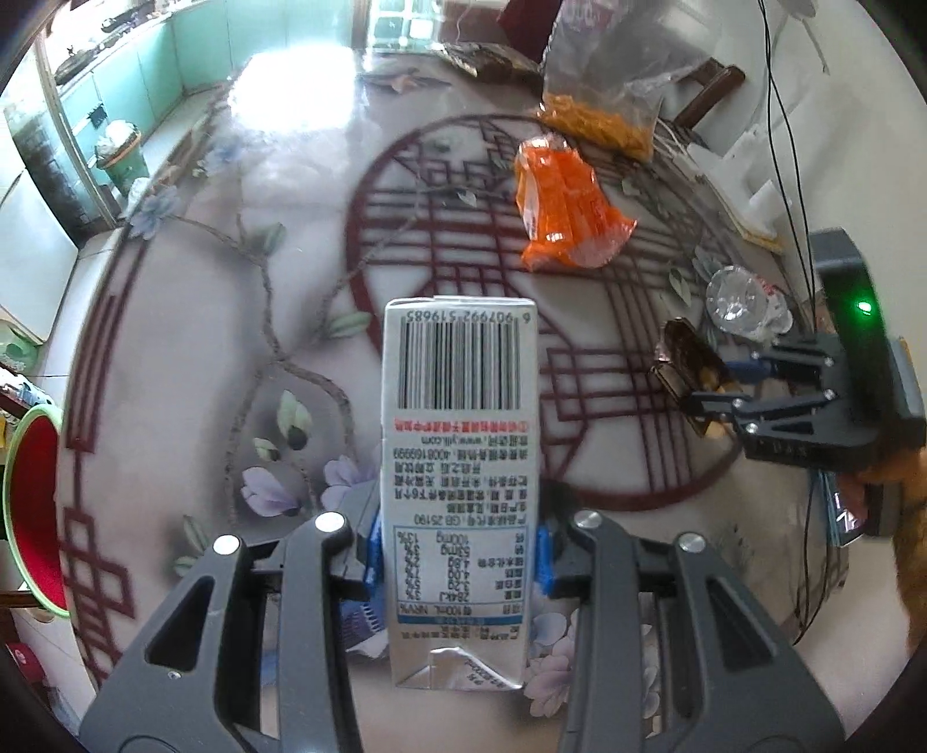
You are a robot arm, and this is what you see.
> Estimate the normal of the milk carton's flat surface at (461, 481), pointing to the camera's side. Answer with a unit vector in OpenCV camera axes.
x=0.02, y=-0.04, z=-1.00
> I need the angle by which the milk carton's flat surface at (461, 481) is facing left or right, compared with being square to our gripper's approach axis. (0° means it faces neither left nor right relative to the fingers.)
0°
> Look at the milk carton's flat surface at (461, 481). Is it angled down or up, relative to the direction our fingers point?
Up
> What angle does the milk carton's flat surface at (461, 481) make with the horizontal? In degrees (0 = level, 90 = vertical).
21°
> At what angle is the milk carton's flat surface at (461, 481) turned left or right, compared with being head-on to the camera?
1° right
